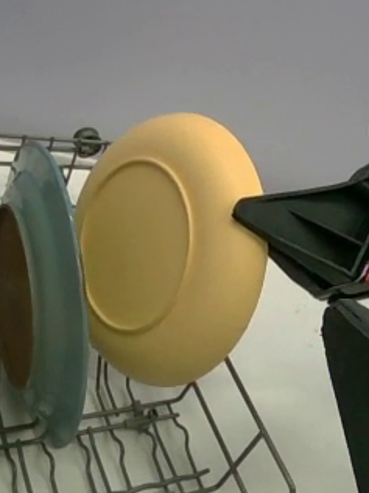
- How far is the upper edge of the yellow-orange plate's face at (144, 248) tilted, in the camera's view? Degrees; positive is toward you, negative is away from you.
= -8
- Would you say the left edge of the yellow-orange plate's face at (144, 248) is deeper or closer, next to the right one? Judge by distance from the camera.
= deeper
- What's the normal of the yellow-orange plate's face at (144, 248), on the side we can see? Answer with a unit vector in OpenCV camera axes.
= [-0.65, -0.10, -0.75]
